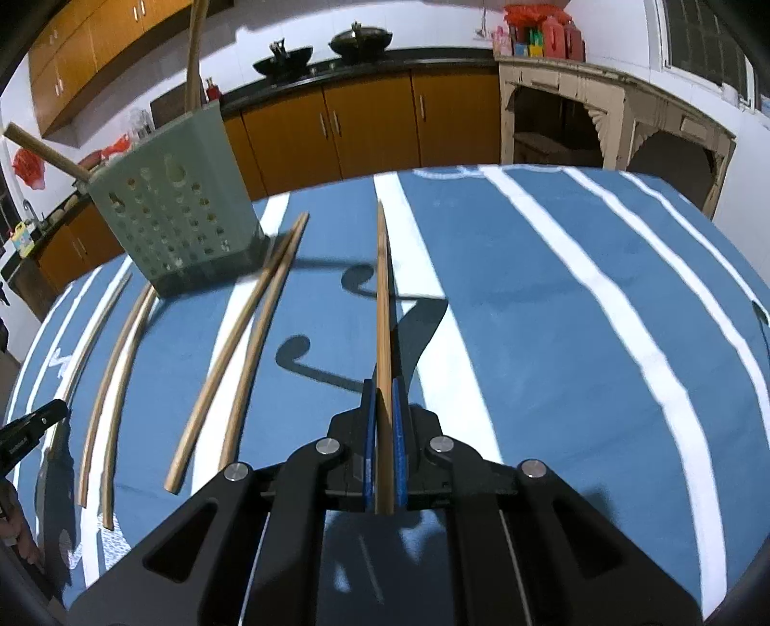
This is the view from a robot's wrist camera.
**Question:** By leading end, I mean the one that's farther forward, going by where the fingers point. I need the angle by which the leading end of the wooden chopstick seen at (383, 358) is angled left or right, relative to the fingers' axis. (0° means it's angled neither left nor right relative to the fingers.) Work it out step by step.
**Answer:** Ends: upper (382, 201); lower (385, 514)
Axis, lower to upper (right, down, forward): [-0.01, -0.68, 0.73]
Fingers: [0.00, -0.26, 0.97]
Result: 1 degree left.

